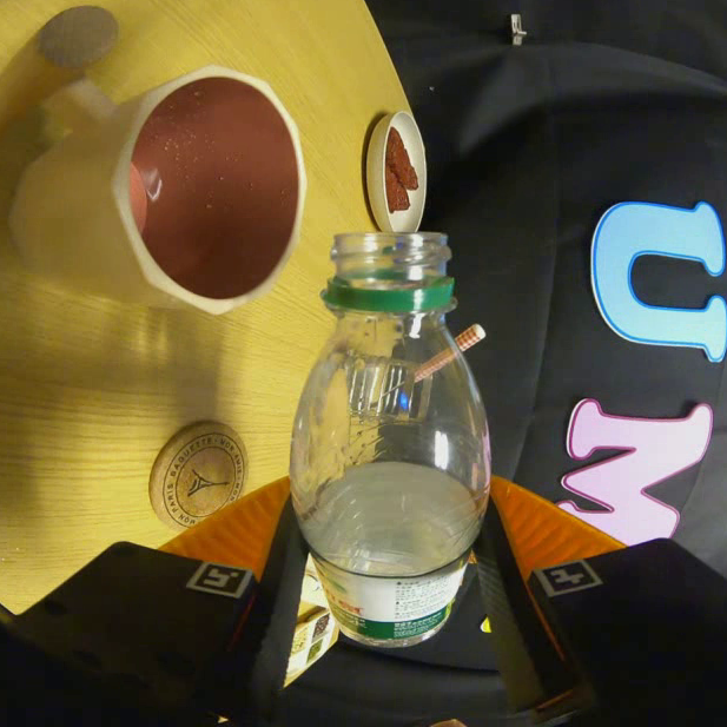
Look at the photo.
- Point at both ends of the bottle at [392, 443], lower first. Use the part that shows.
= [388, 646] and [396, 232]
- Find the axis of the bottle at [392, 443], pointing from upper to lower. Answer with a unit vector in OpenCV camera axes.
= [-0.01, 0.99, 0.14]
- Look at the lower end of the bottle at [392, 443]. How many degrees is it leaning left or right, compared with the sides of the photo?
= Left by 1°.
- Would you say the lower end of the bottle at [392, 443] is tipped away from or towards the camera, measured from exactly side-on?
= Away.
